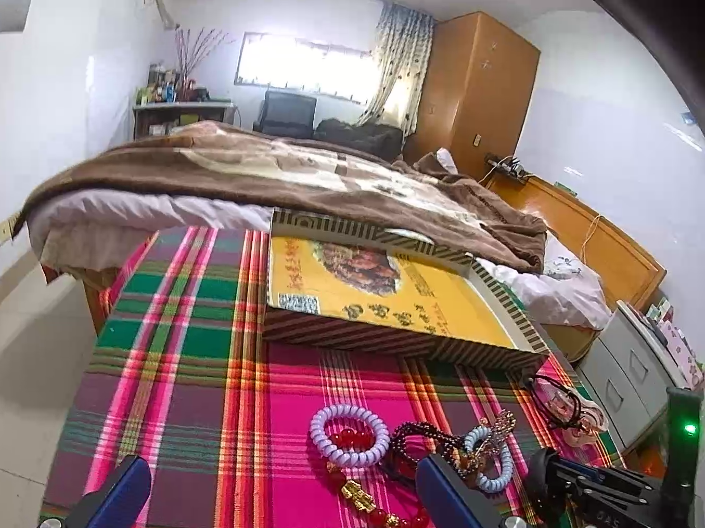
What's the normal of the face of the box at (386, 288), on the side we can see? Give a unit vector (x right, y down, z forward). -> x=0.28, y=-0.86, z=-0.42
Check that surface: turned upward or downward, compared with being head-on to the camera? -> Up
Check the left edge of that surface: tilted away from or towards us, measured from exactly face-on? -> Towards
